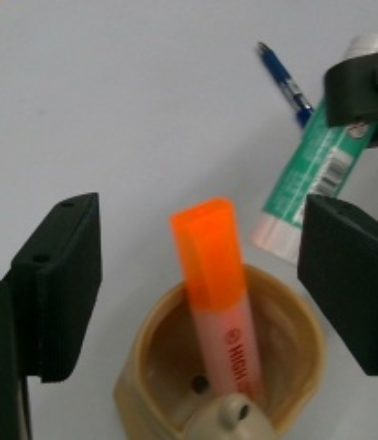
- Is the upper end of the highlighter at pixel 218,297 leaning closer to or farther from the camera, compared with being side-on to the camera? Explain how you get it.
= Ends: upper 198,201; lower 240,403
Axis, lower to upper (right, down, forward): (-0.20, -0.88, -0.43)
Result: Closer.
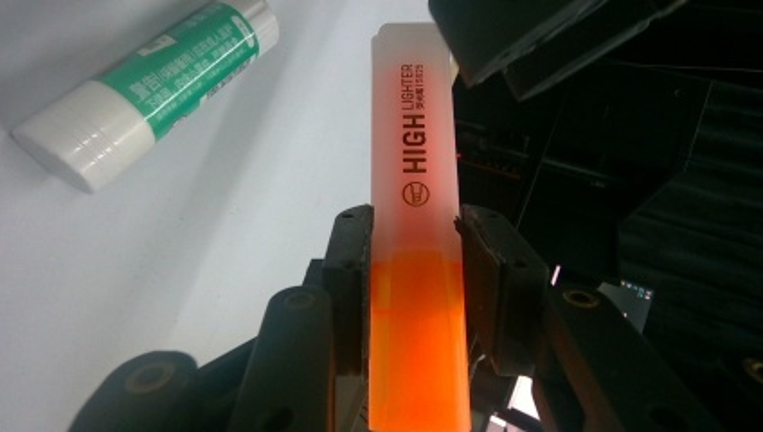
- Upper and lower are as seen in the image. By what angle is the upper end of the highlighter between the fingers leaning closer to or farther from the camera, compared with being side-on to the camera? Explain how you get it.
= Ends: upper 404,22; lower 423,431
Axis, lower to upper (right, down, forward): (-0.02, -0.97, 0.25)
Result: Farther by 17 degrees.
